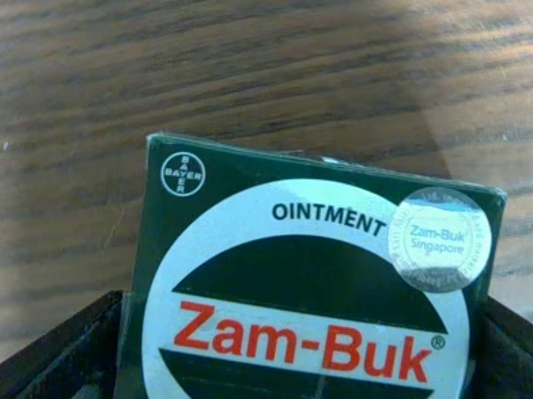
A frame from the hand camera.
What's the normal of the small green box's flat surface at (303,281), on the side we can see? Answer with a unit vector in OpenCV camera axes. x=-0.04, y=0.08, z=-1.00
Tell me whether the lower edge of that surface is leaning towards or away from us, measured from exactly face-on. away from us
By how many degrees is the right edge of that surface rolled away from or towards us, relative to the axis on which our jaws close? 0 deg
